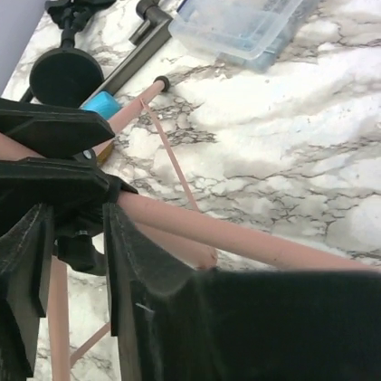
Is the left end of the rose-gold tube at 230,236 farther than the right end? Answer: No.
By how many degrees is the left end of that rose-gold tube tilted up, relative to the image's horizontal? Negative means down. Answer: 17
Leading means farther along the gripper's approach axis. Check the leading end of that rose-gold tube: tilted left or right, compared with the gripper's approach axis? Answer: Left.
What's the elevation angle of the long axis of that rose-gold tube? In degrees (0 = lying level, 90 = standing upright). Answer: 42 degrees.
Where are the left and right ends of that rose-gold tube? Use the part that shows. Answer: 117,202 and 376,279
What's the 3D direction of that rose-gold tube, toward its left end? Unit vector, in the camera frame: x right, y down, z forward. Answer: x=-0.94, y=-0.28, z=-0.19
